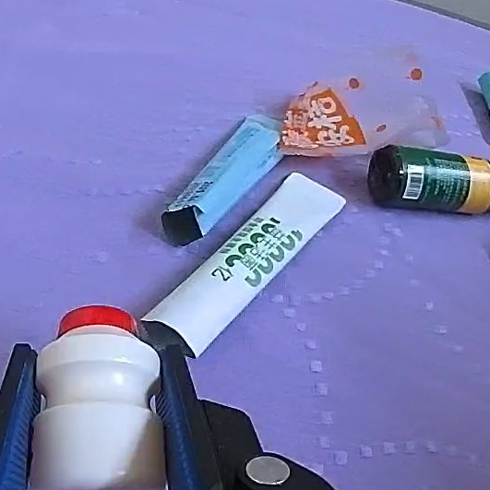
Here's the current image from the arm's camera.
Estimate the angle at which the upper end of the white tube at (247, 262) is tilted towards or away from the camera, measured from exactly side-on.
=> 47 deg away
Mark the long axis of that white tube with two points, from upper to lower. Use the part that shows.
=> (324, 179) and (168, 343)
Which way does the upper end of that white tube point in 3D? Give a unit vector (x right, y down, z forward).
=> [0.49, -0.49, 0.72]
